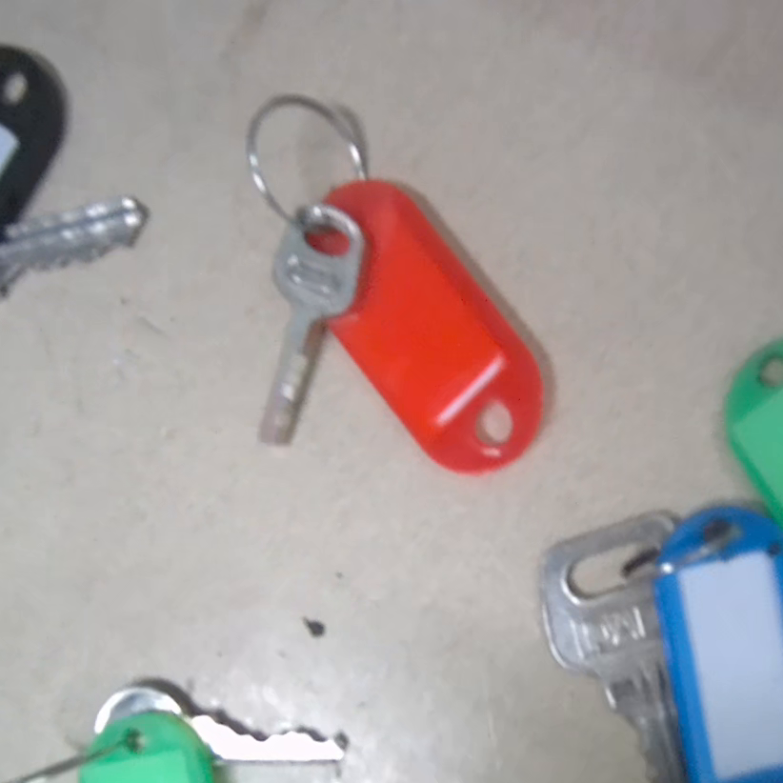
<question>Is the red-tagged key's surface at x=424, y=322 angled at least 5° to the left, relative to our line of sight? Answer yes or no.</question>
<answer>yes</answer>
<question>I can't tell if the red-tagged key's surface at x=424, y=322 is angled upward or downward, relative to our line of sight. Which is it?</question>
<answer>up</answer>
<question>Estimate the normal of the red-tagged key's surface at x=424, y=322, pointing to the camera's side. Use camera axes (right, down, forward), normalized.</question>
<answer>[-0.36, -0.20, -0.91]</answer>
